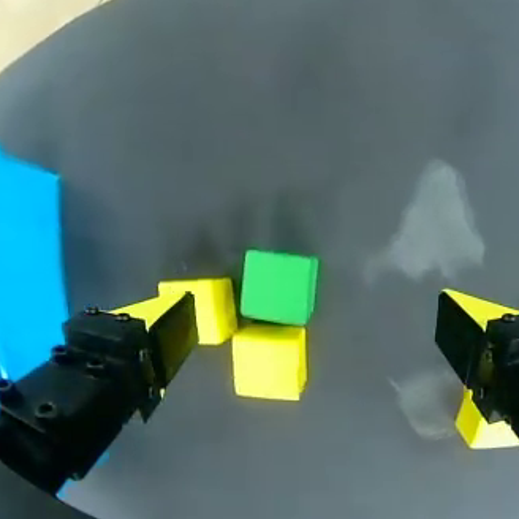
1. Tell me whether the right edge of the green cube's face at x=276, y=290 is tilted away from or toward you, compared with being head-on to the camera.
Toward.
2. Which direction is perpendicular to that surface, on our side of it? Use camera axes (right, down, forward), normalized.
(-0.26, 0.02, -0.97)
